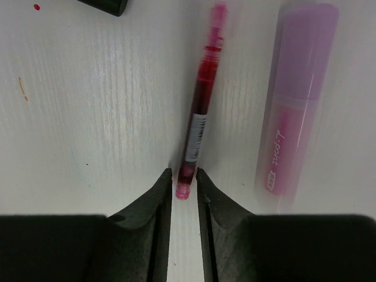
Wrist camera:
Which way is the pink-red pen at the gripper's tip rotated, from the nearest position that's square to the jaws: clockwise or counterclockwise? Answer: CW
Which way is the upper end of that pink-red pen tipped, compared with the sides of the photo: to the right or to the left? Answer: Right
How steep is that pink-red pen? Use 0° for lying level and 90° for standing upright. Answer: 6 deg
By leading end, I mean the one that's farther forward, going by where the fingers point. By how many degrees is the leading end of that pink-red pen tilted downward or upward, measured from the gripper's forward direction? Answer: Up by 59 deg
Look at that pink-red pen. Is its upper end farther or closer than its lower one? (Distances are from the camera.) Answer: Closer
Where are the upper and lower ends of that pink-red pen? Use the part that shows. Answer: x=221, y=2 and x=180, y=199
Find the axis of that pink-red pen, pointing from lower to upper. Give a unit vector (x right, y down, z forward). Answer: (0.19, -0.93, -0.31)
